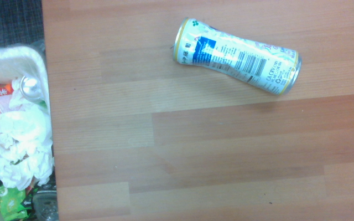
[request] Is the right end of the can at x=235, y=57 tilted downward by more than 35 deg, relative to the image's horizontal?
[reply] no
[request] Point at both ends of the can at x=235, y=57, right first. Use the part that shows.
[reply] x=297, y=77 and x=175, y=37
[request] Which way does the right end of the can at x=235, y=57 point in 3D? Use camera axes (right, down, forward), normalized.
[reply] [0.94, 0.33, -0.09]
